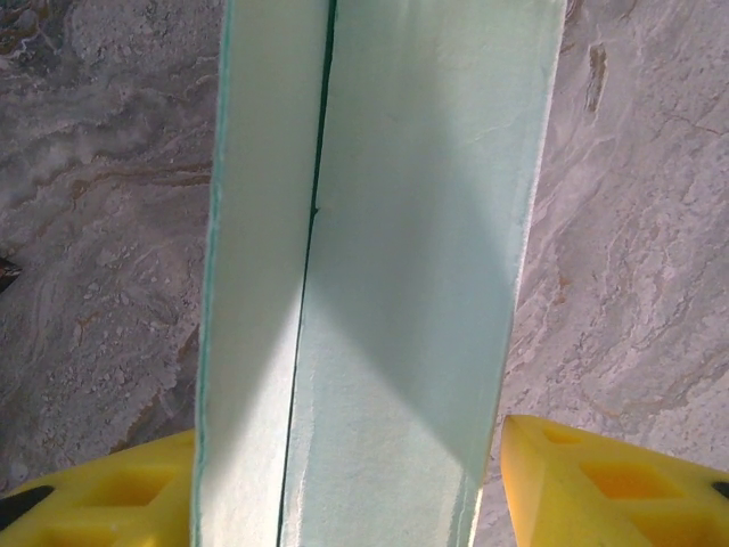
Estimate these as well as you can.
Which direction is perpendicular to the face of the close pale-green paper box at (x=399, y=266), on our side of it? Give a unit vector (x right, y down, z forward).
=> x=0.02, y=0.13, z=-0.99
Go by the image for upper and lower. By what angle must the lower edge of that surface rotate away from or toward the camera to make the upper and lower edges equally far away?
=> turn it 7 deg toward the camera
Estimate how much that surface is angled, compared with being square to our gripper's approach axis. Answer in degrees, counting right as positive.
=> 3
